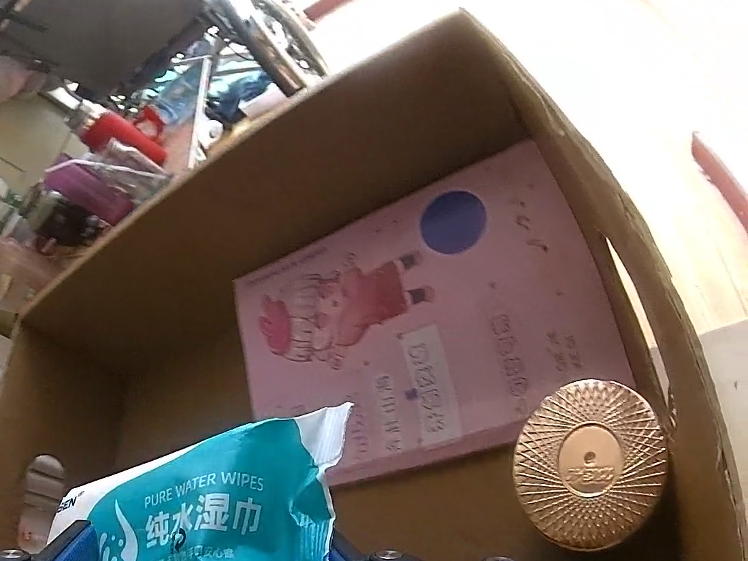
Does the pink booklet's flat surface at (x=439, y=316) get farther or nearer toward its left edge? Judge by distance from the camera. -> farther
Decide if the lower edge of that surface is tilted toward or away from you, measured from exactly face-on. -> toward
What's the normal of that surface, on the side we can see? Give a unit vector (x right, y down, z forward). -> (-0.46, -0.29, -0.84)
